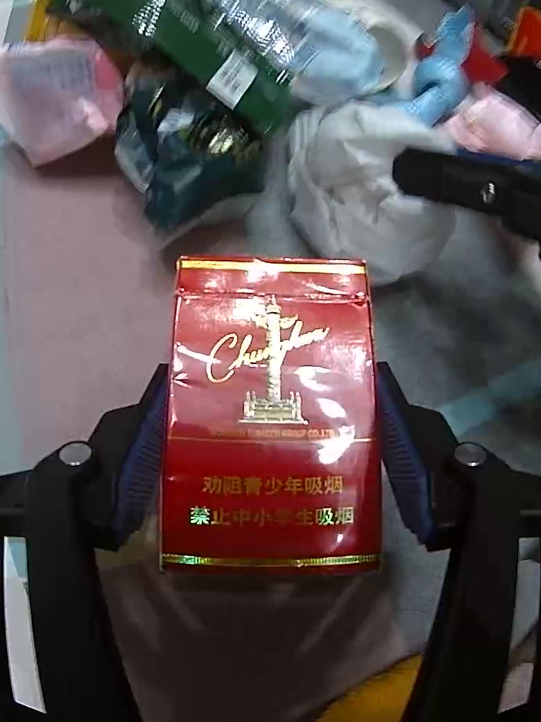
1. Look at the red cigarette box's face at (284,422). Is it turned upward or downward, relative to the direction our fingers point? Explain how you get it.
Normal (right, down, forward): [0.06, -0.26, -0.96]
Fingers: [-0.01, -0.47, 0.88]
Result: Up
